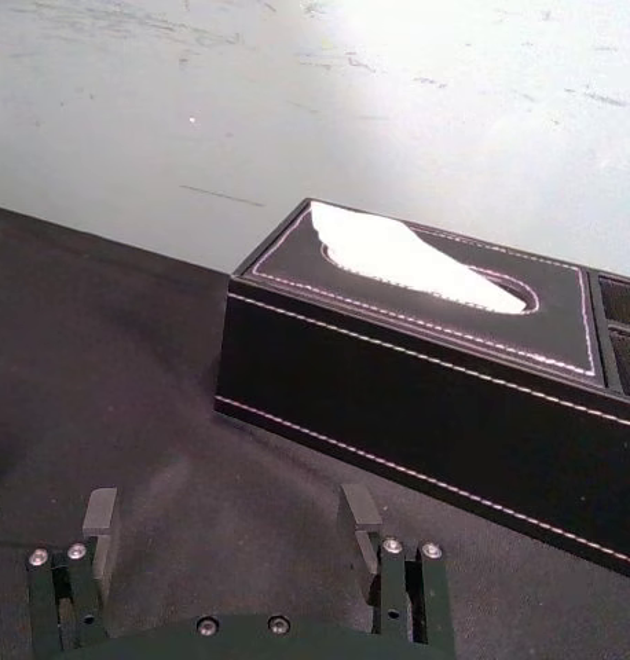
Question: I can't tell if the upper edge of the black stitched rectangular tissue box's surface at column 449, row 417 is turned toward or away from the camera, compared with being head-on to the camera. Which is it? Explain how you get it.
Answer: Normal (right, down, forward): x=-0.29, y=0.51, z=-0.81
Result: Toward the camera.

